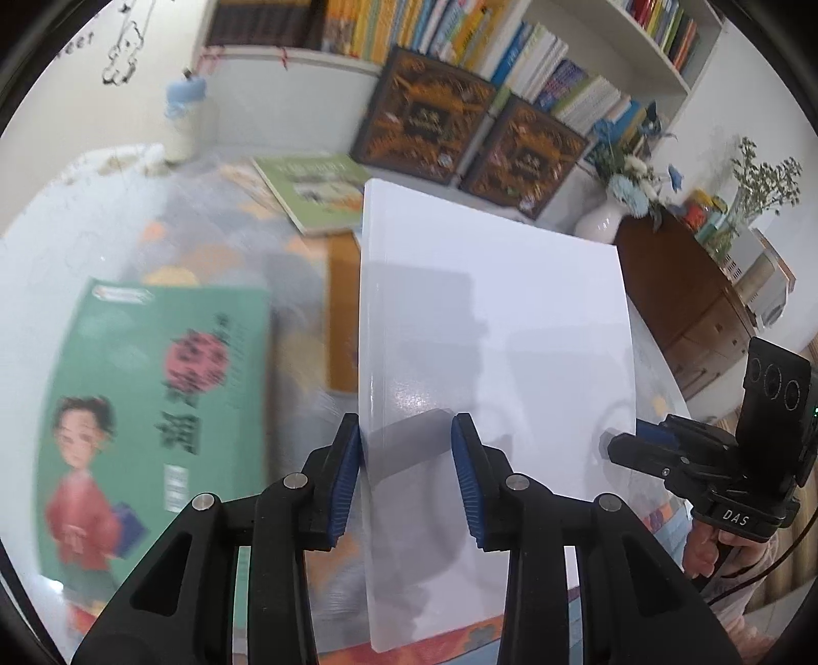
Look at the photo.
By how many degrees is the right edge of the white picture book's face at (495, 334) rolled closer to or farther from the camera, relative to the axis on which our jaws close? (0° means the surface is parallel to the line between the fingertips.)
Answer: Farther by 12 degrees
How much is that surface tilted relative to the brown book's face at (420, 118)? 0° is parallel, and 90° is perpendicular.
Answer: 62 degrees
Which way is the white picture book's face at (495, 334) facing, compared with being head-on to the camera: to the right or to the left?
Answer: Right
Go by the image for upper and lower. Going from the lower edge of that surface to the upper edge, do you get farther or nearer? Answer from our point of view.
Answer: Farther
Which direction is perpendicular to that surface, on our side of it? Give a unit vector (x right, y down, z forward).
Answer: x=0.23, y=-0.15, z=-0.96
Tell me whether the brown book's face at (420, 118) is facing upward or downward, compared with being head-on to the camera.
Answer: Down
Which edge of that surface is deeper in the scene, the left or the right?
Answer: Right
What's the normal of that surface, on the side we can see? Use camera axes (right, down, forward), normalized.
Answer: x=0.16, y=0.80, z=-0.58
